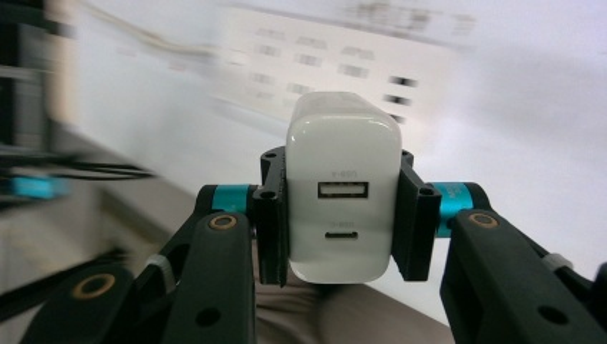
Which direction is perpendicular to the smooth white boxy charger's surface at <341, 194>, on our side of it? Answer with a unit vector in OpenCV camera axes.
[-0.01, 0.31, -0.95]
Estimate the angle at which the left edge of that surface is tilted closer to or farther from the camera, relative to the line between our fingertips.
Farther by 1°.
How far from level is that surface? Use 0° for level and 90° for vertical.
28°.
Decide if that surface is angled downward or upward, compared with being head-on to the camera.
Down.
